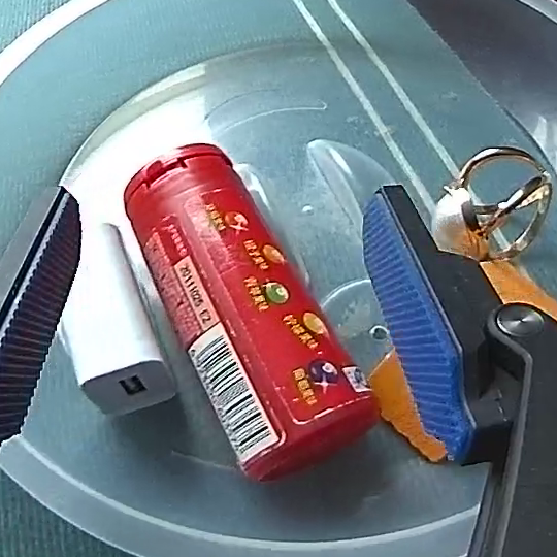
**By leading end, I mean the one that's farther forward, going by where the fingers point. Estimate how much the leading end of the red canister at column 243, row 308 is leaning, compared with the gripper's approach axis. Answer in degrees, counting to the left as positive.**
23

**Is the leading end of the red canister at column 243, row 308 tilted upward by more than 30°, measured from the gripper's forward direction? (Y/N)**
N

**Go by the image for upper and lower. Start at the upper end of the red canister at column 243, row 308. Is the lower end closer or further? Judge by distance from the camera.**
closer

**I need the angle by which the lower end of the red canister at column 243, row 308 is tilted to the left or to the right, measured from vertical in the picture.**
26° right

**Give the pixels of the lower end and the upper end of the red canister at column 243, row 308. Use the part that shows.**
column 322, row 461 and column 168, row 152

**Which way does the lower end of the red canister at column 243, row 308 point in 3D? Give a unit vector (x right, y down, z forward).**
x=0.42, y=0.79, z=-0.45

